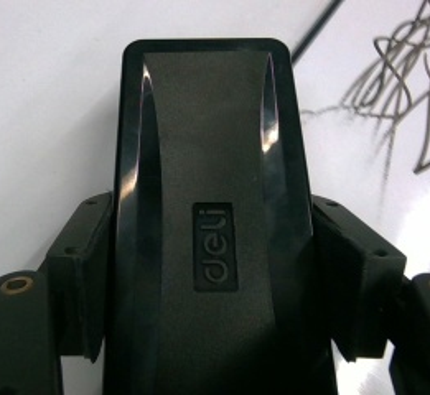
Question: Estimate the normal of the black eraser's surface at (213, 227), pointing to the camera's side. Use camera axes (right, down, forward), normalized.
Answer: x=0.10, y=-0.31, z=-0.95

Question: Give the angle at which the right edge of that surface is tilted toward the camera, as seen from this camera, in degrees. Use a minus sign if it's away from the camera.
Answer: -6

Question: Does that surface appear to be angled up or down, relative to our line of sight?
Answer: Up

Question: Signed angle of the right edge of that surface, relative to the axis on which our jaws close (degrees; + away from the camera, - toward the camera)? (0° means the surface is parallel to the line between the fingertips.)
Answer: 0

